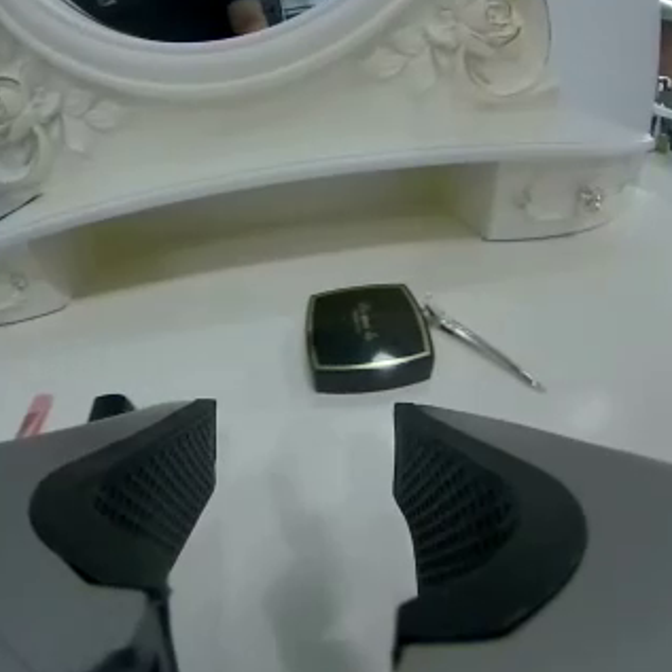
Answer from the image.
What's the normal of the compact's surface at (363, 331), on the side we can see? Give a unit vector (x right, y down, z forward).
x=-0.08, y=-0.65, z=-0.76
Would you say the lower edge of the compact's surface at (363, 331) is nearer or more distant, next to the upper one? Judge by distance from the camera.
nearer
